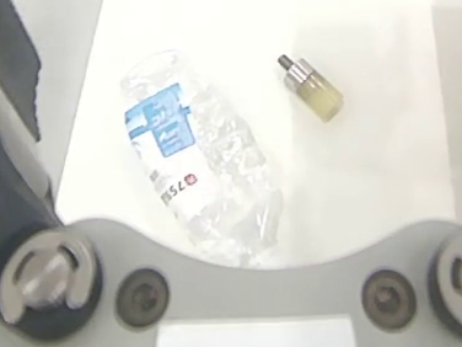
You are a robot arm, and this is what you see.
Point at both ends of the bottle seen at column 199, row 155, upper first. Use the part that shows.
column 144, row 58 and column 260, row 262
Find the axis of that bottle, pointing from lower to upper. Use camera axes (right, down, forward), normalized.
(-0.54, -0.84, 0.04)
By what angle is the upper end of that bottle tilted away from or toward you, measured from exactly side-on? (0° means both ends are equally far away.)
Away by 5°.
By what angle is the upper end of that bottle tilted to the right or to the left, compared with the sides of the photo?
Left by 30°.
